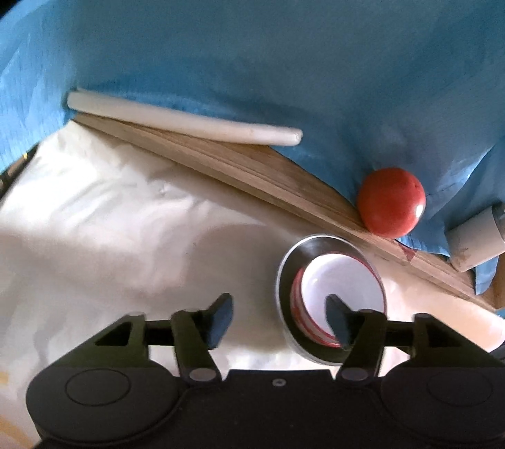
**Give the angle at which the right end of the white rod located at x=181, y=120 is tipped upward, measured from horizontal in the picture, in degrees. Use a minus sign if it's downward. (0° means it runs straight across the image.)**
-11

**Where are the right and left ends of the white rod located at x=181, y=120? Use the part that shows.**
x=297, y=150 and x=66, y=104

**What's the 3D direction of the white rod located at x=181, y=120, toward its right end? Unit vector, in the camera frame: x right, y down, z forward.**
(0.95, 0.18, 0.27)

